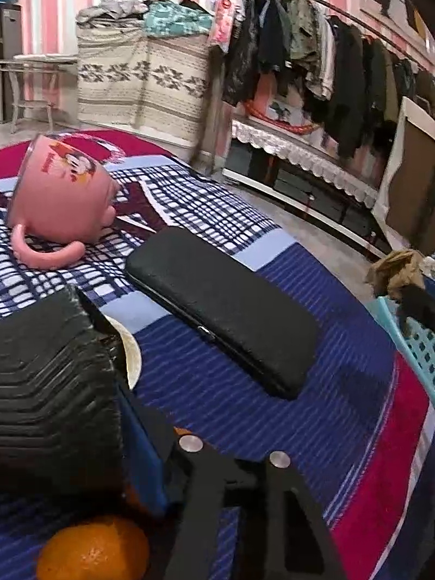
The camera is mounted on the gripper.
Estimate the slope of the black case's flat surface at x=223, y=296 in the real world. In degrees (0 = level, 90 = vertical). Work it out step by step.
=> Normal (right, down, forward): (0.38, -0.68, -0.62)
Up: (0.40, -0.70, -0.60)
Result: 2 deg
